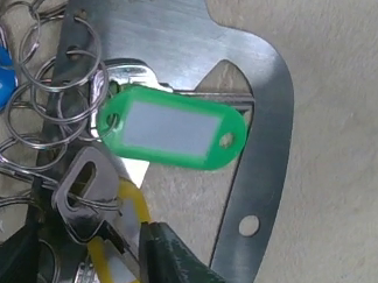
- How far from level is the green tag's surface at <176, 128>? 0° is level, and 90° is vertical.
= 3°
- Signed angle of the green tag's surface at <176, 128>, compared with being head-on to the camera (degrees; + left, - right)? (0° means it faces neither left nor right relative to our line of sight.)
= -21
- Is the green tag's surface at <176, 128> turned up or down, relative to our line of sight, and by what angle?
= Down by 15°
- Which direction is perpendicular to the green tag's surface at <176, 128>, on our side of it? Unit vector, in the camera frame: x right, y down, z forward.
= x=0.37, y=0.26, z=-0.89
